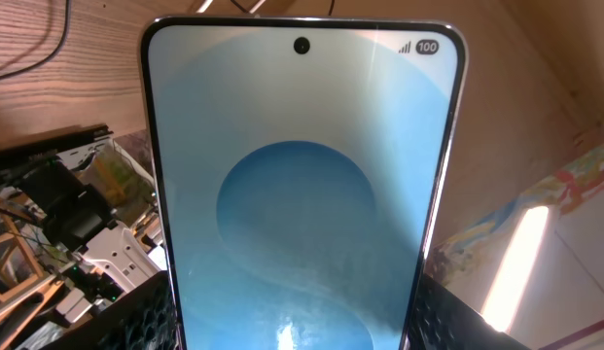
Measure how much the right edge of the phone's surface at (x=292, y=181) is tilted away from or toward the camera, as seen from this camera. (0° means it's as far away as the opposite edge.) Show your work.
Normal (right, down, forward): x=0.01, y=0.33, z=-0.94
Result: 1° toward the camera

